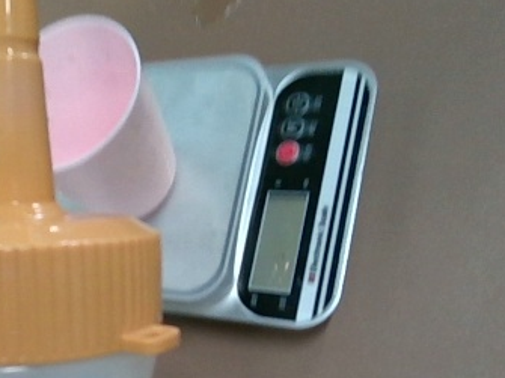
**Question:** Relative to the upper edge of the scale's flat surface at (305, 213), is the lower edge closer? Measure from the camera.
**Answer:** Yep

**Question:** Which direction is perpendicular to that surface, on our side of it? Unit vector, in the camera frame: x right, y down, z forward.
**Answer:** x=-0.16, y=-0.43, z=-0.89

